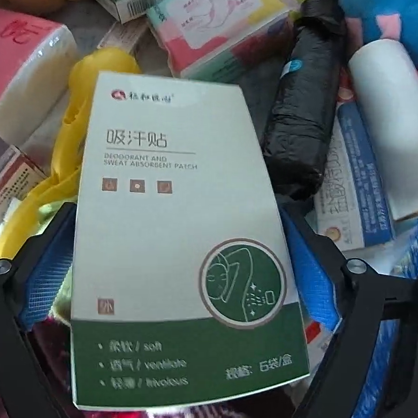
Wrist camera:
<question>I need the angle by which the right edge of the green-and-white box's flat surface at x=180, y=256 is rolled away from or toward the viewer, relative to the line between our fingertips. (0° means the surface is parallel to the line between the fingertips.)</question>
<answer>away from the viewer by 13°</answer>
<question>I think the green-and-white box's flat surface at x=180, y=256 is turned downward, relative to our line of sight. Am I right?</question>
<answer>no</answer>
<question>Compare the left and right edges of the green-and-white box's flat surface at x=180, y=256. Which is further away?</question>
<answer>the right edge</answer>
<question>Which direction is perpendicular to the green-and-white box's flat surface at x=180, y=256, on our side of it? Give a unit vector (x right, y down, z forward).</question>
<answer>x=0.31, y=-0.48, z=-0.82</answer>
